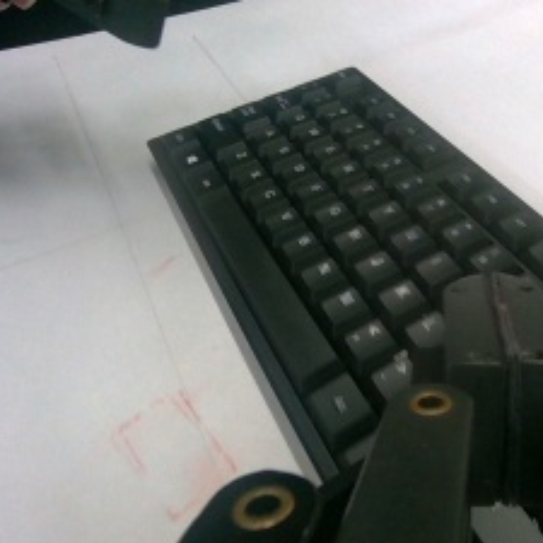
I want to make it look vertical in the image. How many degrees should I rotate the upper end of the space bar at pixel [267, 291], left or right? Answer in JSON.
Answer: {"turn": "right", "degrees": 30}
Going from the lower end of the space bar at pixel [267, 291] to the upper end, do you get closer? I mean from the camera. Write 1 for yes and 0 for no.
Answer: 0
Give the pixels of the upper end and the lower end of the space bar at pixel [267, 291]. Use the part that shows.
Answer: [210, 194] and [322, 383]
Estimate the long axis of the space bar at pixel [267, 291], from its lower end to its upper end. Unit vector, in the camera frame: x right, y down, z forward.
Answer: (-0.35, -0.59, 0.73)
